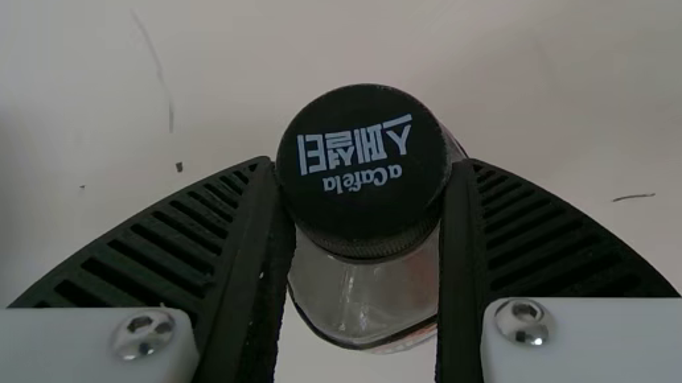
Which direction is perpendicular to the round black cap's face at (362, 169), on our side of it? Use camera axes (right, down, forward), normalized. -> x=-0.14, y=-0.37, z=-0.92
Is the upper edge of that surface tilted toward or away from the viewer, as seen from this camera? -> Away from the viewer.
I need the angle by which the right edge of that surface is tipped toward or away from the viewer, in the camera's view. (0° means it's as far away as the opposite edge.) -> Toward the viewer by 6°.
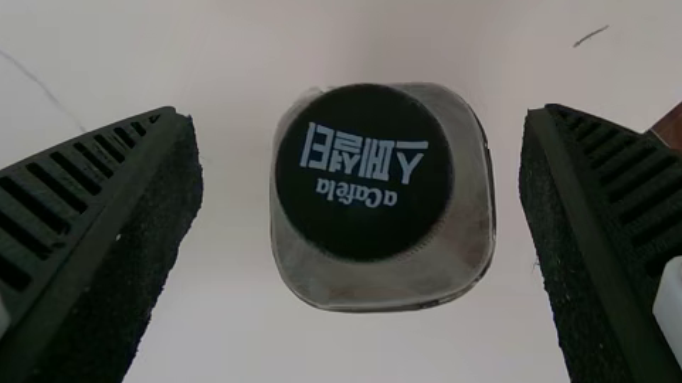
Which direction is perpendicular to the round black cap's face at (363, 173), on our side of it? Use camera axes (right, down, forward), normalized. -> x=-0.18, y=-0.10, z=-0.98
